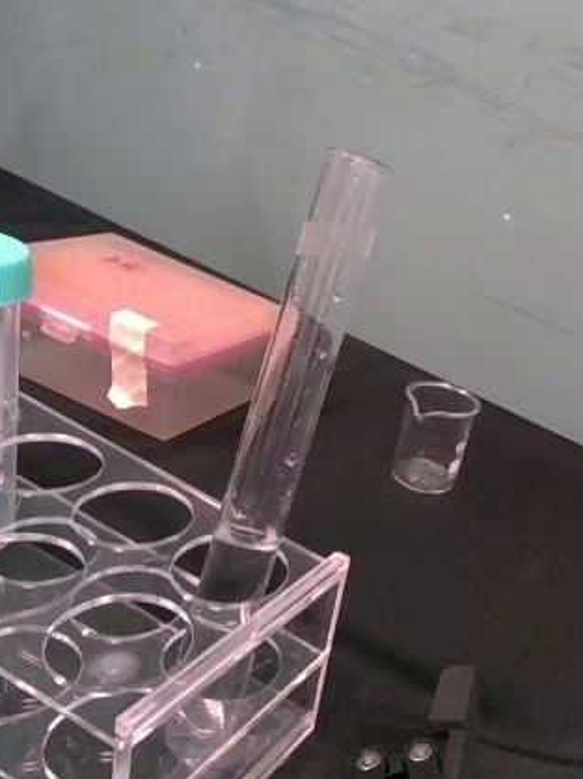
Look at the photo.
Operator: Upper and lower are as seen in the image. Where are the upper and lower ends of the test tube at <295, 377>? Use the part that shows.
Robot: <363, 156> and <227, 603>
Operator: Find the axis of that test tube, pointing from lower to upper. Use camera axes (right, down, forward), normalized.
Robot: x=0.28, y=-0.96, z=-0.09
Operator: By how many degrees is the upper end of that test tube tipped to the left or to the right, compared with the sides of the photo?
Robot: Right by 17°.
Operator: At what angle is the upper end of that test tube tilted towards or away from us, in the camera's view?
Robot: Towards by 4°.
